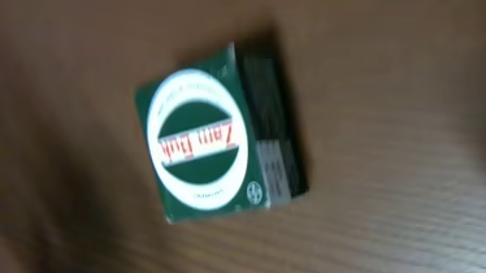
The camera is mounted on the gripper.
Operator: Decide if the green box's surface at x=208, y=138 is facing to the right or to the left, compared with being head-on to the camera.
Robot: left
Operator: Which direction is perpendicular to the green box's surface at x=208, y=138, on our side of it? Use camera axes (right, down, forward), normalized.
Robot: [-0.68, 0.06, -0.73]
